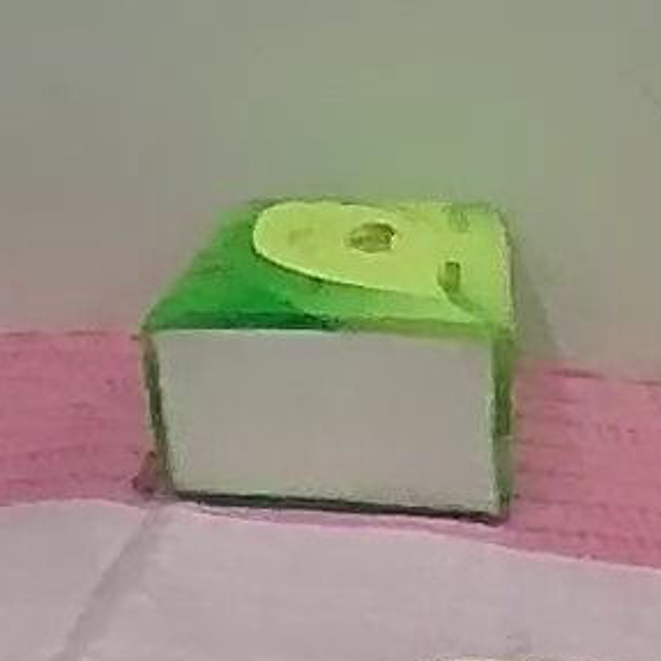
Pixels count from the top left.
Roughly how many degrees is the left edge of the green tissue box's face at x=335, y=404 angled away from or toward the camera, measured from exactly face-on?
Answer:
6 deg away from the camera
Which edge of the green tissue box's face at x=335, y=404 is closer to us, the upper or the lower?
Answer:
the upper edge
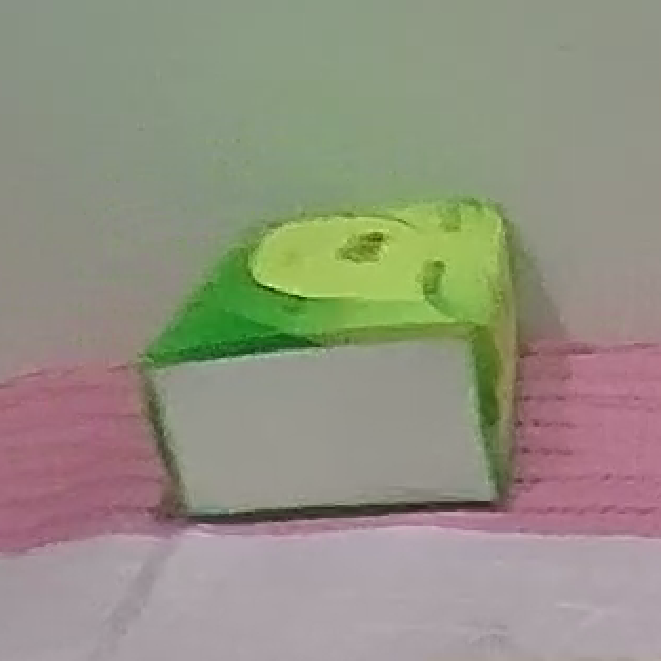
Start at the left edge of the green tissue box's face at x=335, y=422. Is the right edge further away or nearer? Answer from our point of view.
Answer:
nearer
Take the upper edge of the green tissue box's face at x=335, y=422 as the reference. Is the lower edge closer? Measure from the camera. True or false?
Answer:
false
